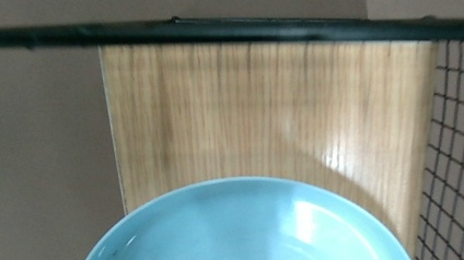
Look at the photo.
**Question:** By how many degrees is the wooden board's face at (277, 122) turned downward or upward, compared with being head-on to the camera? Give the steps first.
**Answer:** Normal (right, down, forward): (-0.06, 0.24, -0.97)
Result: 13 deg downward

